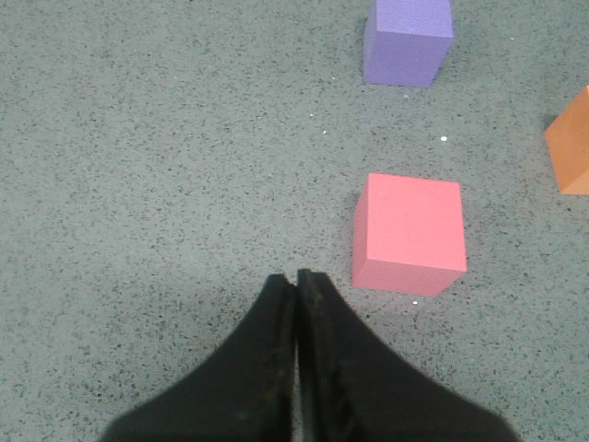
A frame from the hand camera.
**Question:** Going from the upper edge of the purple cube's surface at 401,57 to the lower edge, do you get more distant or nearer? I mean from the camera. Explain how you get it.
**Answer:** Normal (right, down, forward): (-0.08, 0.91, -0.41)
Result: More distant.

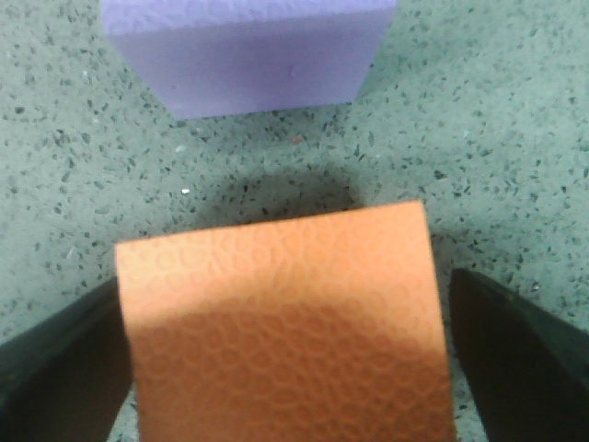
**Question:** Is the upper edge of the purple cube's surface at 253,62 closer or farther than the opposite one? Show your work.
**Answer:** Normal (right, down, forward): (0.10, 0.99, -0.06)
Result: Closer.

